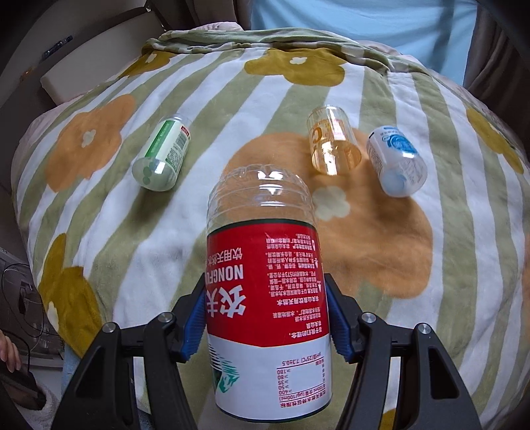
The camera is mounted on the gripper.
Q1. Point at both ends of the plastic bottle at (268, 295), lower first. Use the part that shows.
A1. (274, 421) and (262, 164)

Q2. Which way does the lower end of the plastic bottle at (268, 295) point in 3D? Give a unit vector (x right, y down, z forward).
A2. [0.04, 0.91, -0.42]

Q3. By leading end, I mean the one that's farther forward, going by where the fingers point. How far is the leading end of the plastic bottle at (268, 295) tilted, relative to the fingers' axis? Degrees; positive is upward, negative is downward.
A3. 52

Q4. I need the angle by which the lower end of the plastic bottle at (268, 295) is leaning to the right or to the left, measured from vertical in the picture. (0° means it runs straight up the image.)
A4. to the right by 3 degrees

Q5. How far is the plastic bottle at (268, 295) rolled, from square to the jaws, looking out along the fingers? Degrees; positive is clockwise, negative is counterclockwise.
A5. -3

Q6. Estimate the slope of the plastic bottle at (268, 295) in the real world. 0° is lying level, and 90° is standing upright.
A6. 3 degrees

